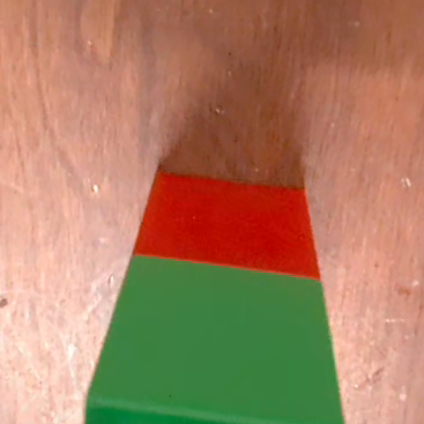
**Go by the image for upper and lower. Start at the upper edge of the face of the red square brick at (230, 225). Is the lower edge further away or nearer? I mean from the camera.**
nearer

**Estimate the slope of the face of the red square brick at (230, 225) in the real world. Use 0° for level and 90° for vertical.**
90°

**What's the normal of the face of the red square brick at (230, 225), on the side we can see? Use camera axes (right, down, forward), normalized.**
x=0.11, y=-0.91, z=-0.39

